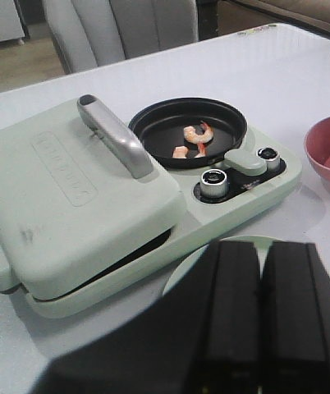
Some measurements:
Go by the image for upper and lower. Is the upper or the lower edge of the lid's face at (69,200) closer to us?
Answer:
The lower edge
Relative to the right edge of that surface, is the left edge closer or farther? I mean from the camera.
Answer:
Farther
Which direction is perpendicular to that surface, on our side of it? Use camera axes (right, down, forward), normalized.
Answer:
x=-0.22, y=-0.66, z=-0.72
